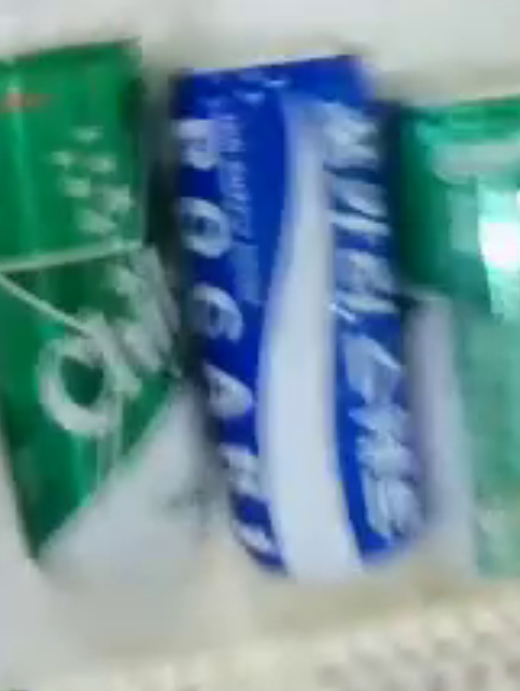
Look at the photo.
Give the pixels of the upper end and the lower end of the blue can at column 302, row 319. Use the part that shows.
column 263, row 61 and column 345, row 577
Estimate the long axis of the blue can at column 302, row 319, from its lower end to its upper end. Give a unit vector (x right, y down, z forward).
x=-0.17, y=-0.96, z=-0.22
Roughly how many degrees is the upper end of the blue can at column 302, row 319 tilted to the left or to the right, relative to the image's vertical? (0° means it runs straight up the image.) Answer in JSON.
{"direction": "left", "degrees": 9}
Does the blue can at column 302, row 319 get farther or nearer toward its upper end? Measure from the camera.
nearer
